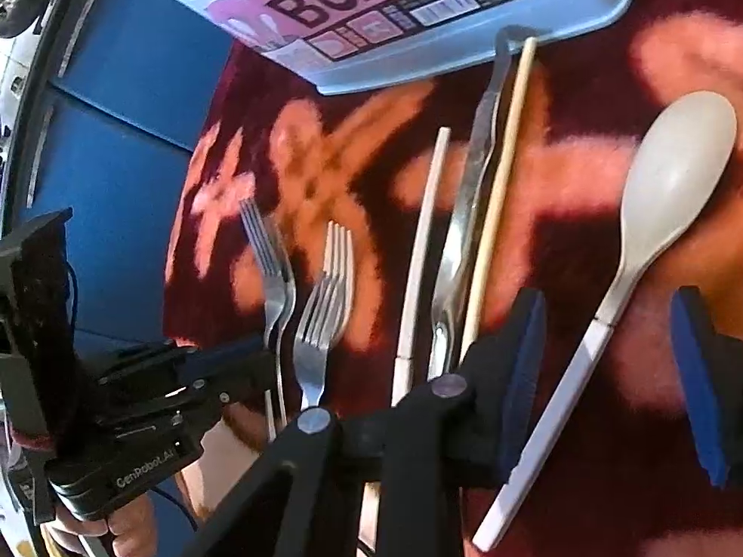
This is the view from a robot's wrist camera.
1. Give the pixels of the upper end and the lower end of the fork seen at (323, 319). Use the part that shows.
(352, 230) and (301, 409)
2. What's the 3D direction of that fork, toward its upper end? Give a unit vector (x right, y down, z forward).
x=0.33, y=-0.94, z=0.02
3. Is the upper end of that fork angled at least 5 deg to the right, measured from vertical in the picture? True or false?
True.
